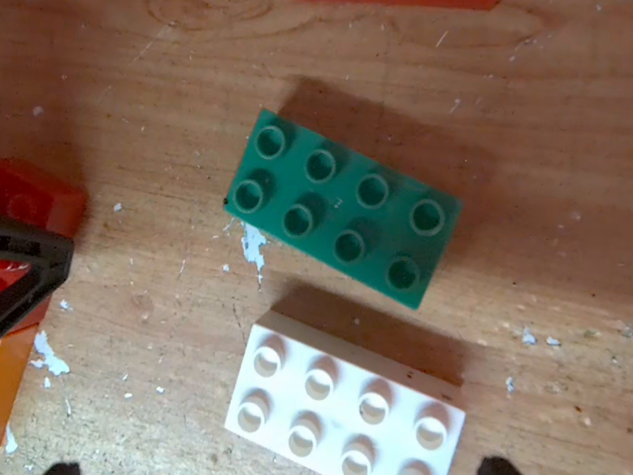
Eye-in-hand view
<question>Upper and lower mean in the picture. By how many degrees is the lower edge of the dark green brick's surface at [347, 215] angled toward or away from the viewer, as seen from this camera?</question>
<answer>0 degrees</answer>
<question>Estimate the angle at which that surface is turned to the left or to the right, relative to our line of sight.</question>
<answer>left by 6 degrees</answer>
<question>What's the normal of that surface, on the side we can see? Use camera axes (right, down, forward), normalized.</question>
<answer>(-0.15, 0.04, -0.99)</answer>
